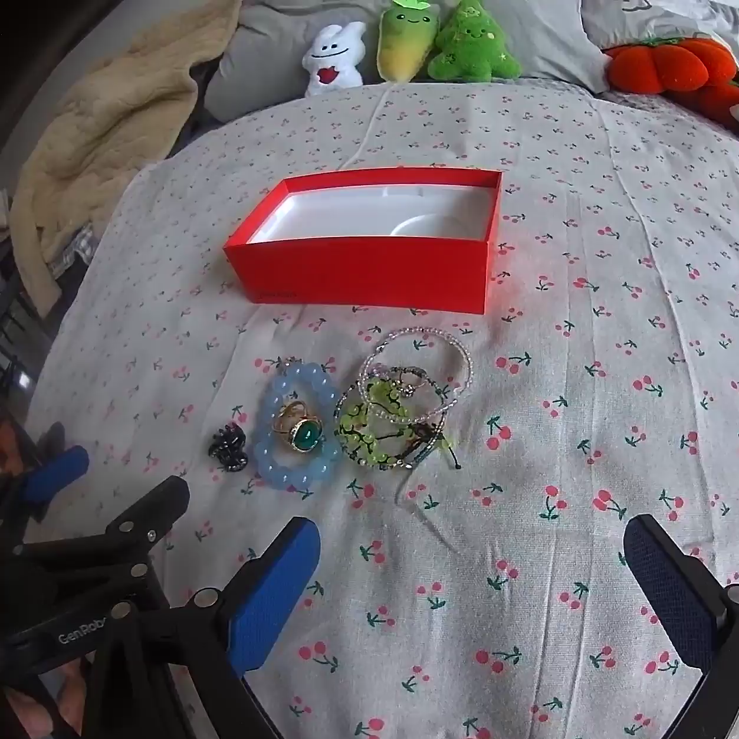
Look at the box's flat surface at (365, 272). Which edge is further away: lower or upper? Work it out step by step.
Normal (right, down, forward): (-0.28, 0.81, -0.51)
Result: The lower edge.

